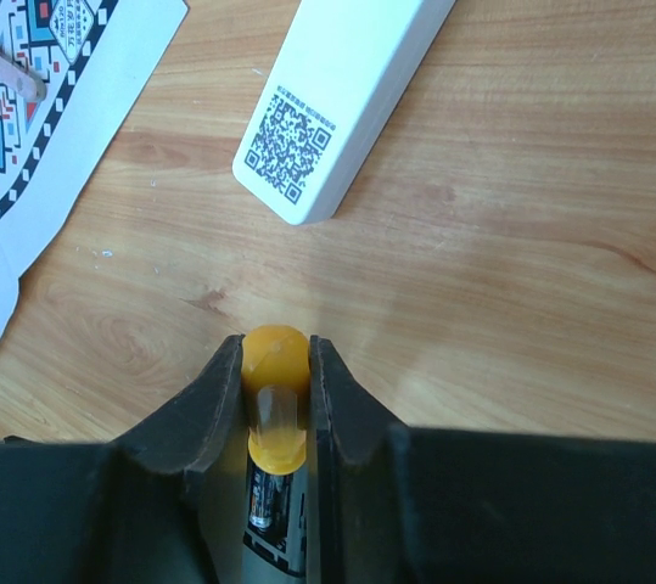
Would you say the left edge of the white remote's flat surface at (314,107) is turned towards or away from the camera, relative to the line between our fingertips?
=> away
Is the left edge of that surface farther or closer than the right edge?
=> farther
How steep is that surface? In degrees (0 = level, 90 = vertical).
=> 1 deg
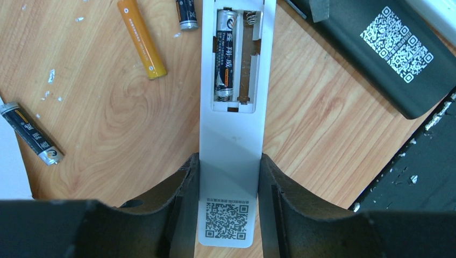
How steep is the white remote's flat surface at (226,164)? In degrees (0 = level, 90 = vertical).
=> 3 deg
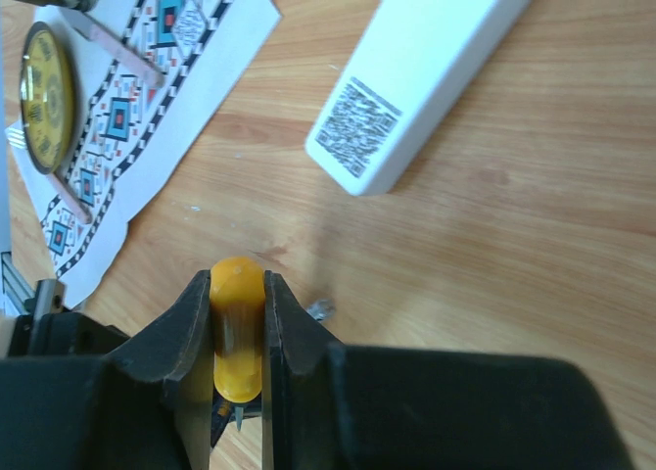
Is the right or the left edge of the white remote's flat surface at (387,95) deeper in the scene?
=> left
